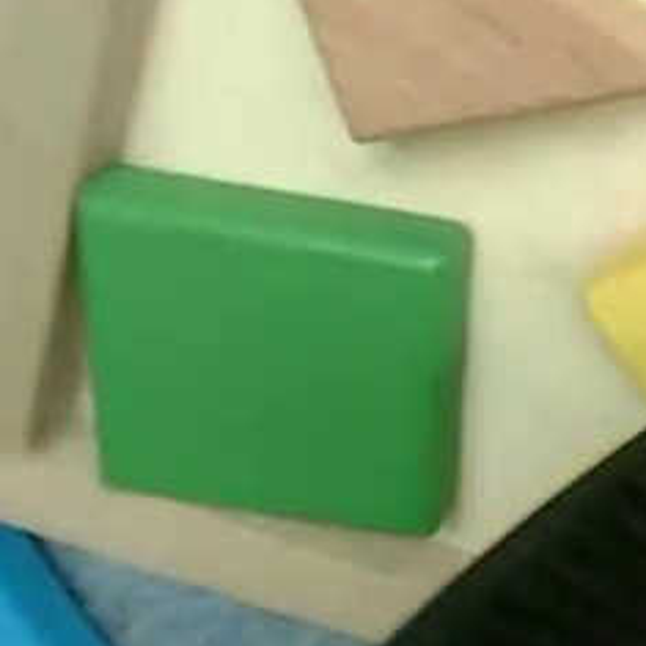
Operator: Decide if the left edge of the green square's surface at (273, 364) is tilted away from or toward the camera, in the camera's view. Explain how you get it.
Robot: Normal (right, down, forward): [-0.39, 0.50, -0.77]
Result: away from the camera
